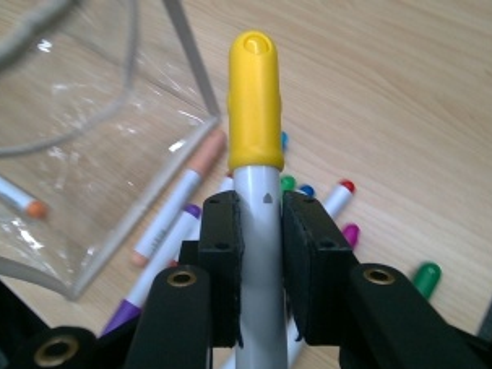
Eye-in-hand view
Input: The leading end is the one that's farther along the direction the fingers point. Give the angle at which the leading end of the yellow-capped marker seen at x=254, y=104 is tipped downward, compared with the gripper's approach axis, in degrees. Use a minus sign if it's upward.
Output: -60
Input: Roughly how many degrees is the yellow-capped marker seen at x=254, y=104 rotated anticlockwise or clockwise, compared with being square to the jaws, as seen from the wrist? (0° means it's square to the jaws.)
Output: Anticlockwise by 2°
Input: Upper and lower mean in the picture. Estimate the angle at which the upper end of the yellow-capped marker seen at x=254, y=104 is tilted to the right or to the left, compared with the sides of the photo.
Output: Left by 3°
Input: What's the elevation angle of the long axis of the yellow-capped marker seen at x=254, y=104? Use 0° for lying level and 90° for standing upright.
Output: 11°
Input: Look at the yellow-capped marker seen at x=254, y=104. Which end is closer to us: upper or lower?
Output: Lower
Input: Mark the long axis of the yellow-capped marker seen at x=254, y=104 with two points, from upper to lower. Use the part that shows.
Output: x=250, y=31 and x=257, y=170
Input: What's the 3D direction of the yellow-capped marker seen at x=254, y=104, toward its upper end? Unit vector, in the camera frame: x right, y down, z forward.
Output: [-0.04, -0.97, 0.24]
